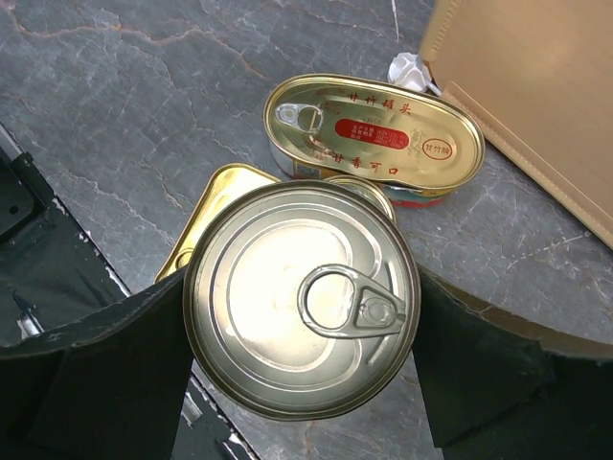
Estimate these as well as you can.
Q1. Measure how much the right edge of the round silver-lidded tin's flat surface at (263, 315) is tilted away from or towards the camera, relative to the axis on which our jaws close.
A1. 3° towards the camera

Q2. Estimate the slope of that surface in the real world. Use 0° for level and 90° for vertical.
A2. 3°

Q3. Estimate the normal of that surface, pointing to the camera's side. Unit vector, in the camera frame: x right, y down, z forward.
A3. [-0.04, -0.27, -0.96]

